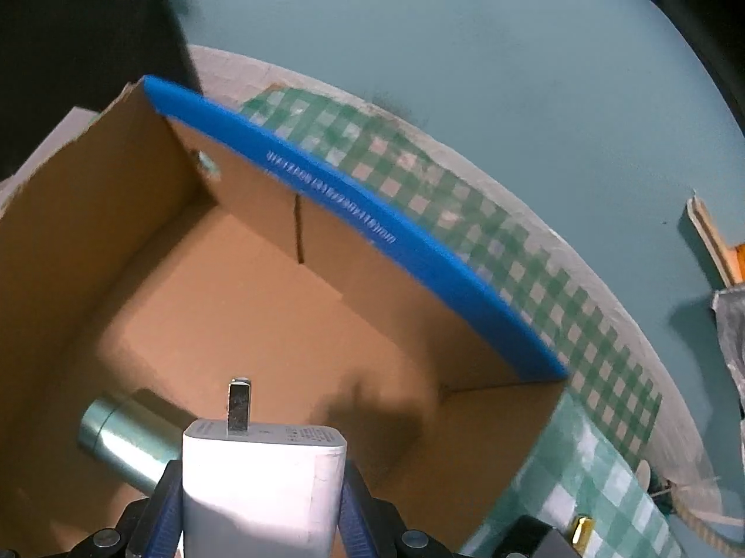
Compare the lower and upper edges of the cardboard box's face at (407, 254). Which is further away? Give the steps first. Normal (right, down, forward): (-0.58, 0.69, -0.43)
Result: lower
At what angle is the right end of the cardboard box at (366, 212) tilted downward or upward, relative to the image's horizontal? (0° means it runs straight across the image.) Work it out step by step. Ends: right (554, 390); left (137, 90)
Result: down by 36 degrees
